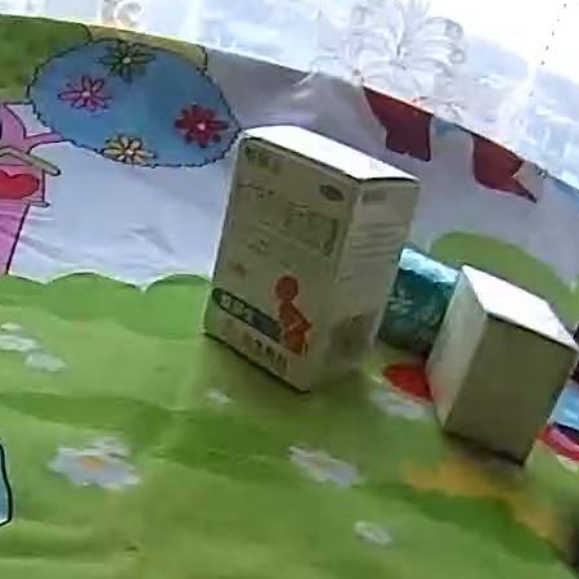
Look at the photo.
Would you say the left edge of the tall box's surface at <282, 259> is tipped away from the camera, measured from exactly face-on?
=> yes
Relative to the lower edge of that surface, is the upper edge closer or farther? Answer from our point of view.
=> closer
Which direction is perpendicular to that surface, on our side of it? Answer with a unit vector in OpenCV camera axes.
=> (-0.54, 0.18, -0.82)
